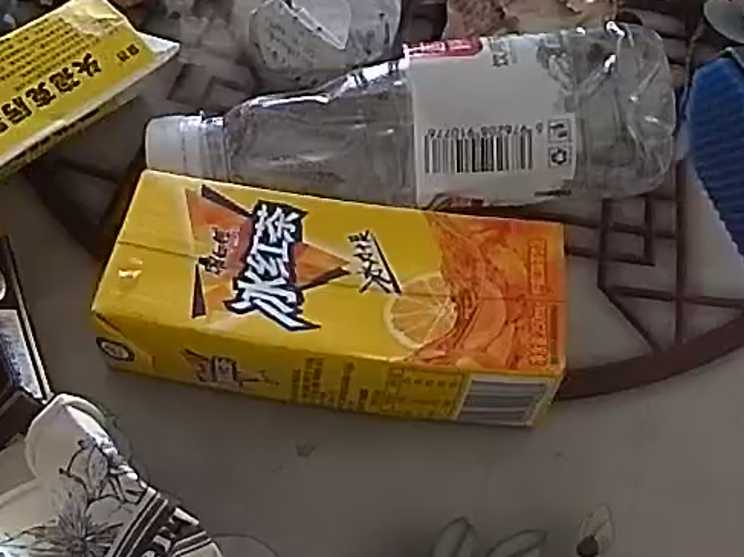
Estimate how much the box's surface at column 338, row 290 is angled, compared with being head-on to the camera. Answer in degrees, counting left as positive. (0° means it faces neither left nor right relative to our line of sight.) -5
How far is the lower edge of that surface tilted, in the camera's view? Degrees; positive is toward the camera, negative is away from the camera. 31
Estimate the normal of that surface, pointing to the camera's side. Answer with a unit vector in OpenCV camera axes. (0.09, -0.53, -0.85)
